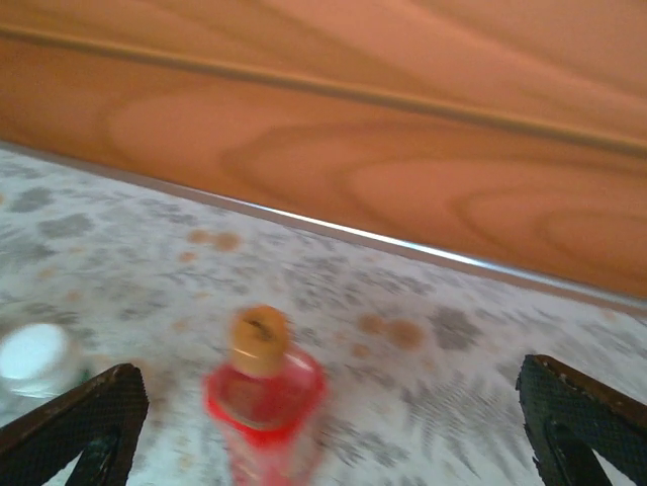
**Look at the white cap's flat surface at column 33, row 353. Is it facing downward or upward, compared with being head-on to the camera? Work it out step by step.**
Normal (right, down, forward): (0.09, -0.67, -0.74)
Result: Up.

